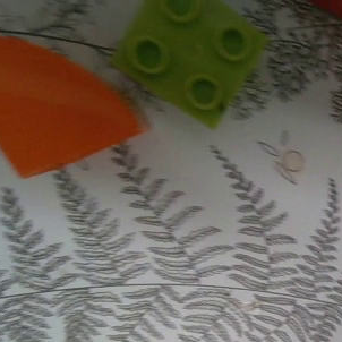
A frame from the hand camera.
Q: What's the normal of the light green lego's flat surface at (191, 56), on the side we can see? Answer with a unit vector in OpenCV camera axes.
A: x=-0.06, y=0.12, z=-0.99
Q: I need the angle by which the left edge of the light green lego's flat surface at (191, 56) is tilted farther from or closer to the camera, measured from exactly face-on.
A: 0 degrees
